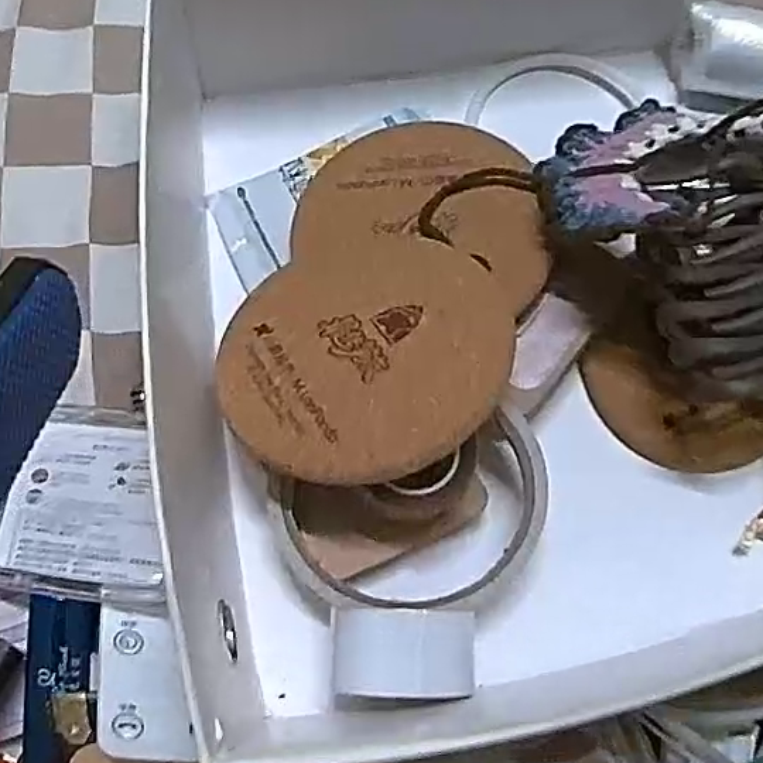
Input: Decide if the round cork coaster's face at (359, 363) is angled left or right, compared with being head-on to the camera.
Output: Left.
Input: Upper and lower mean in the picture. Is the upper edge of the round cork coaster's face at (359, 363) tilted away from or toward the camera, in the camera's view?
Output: Away from the camera.
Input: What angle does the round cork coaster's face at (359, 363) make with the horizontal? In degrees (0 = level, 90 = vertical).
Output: 22°.
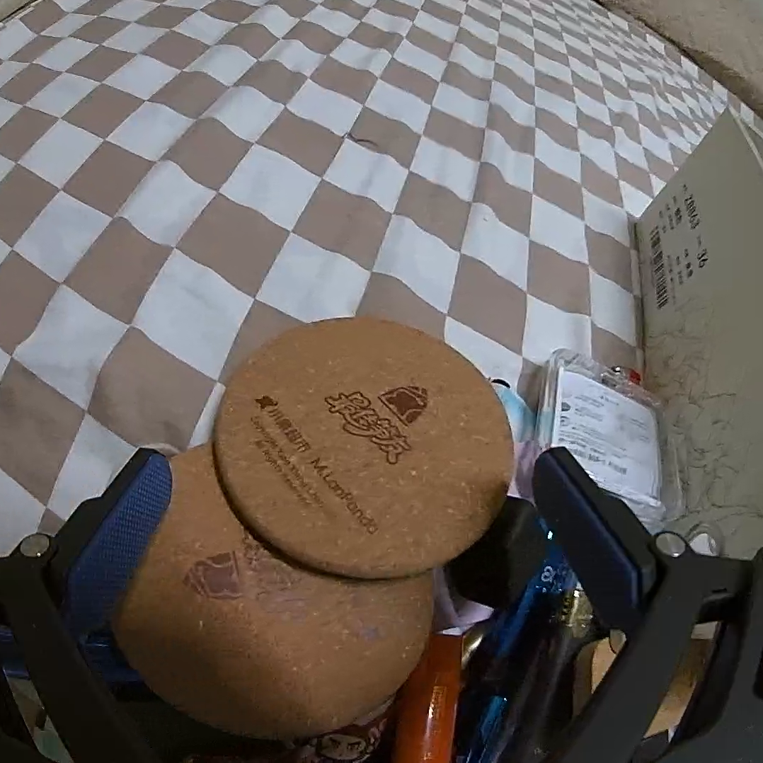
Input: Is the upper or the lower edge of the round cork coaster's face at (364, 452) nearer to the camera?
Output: The lower edge.
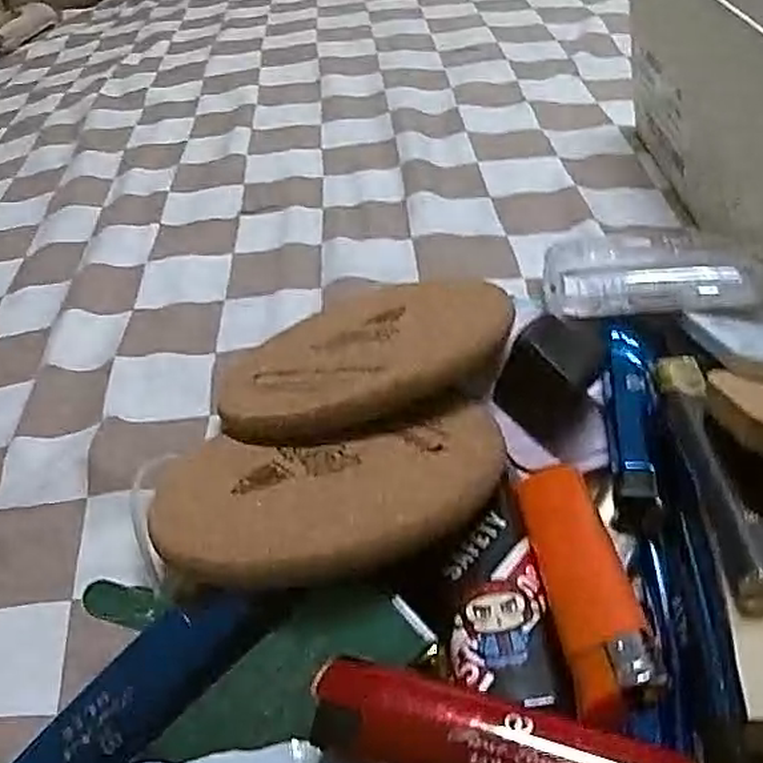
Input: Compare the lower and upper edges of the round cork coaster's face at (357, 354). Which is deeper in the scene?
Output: The upper edge.
